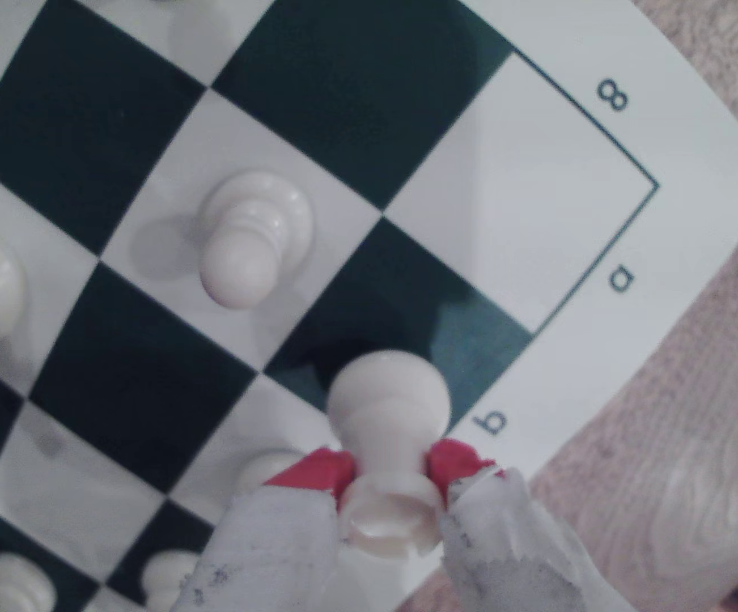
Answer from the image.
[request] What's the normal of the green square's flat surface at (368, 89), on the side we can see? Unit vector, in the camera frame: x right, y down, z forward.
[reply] [0.03, 0.35, -0.94]
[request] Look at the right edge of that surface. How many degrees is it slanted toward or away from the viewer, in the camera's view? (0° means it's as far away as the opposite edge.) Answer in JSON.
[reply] {"direction": "away", "degrees": 2}
